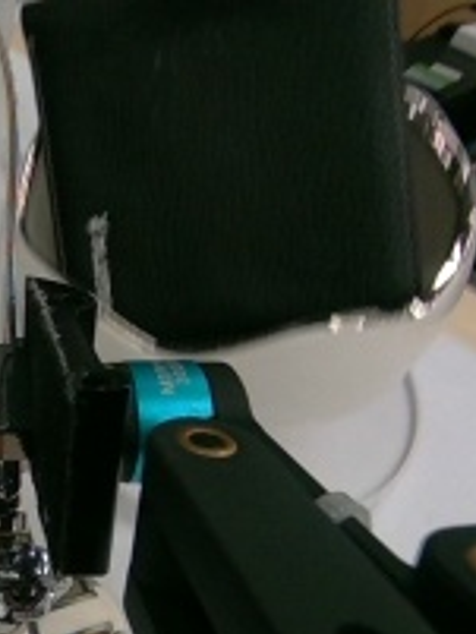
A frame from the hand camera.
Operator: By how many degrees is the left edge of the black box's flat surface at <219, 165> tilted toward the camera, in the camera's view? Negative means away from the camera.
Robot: -5
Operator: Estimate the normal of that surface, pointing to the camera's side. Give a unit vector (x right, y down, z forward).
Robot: [-0.05, 0.10, -0.99]
